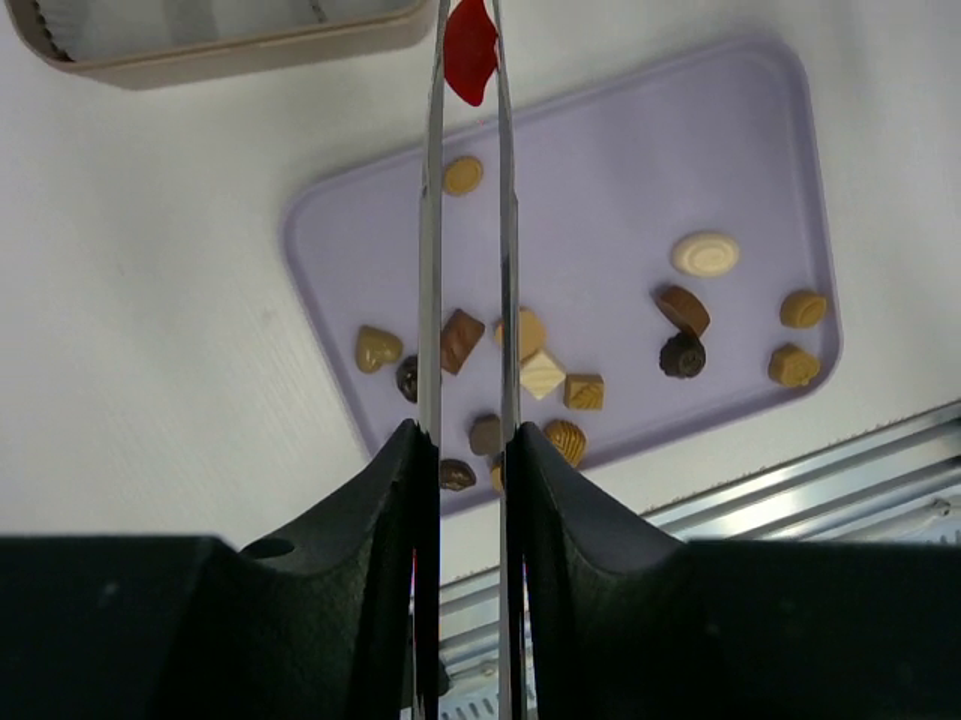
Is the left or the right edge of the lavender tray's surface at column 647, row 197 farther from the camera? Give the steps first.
Normal (right, down, forward): (0.07, 0.29, -0.96)
Result: right
